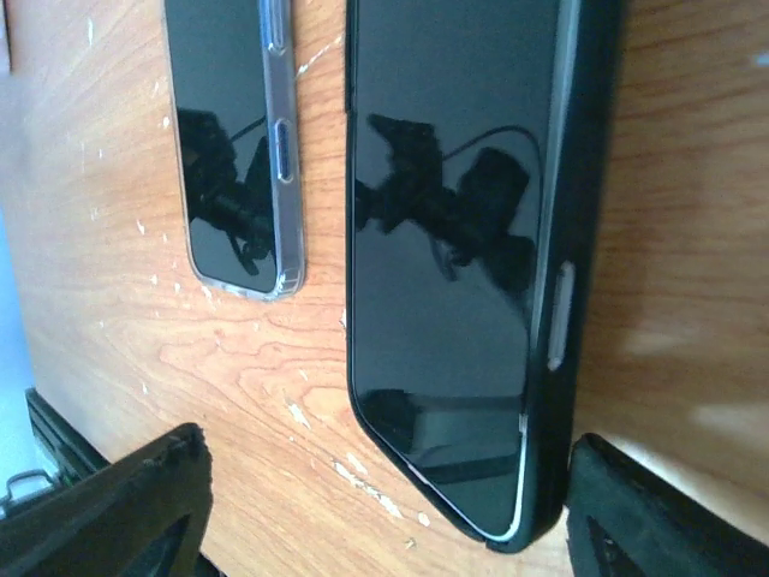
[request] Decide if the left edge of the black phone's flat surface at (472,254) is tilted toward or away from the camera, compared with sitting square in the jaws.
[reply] away
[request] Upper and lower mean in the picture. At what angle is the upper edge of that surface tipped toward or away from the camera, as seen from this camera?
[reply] 3° toward
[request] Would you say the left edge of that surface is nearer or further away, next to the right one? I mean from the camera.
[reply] further away
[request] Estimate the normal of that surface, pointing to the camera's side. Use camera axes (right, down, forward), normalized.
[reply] x=-0.82, y=0.08, z=-0.57
